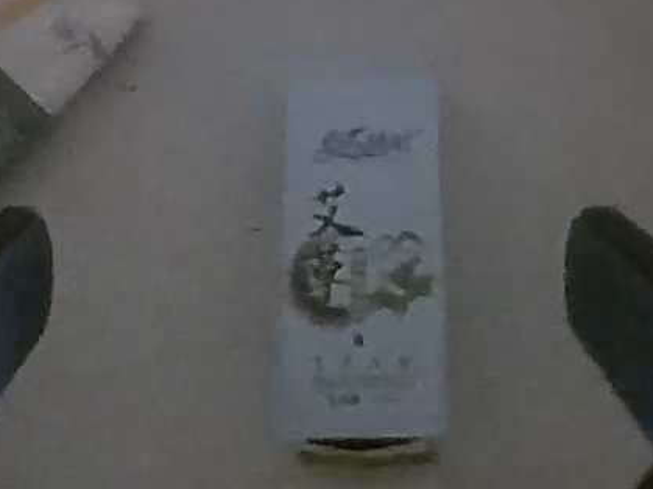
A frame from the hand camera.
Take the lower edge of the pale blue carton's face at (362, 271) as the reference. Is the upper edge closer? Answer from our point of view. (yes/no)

No

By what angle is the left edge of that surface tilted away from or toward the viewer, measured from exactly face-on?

Away from the viewer by 6°

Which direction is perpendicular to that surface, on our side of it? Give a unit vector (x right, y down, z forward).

x=-0.13, y=-0.28, z=-0.95

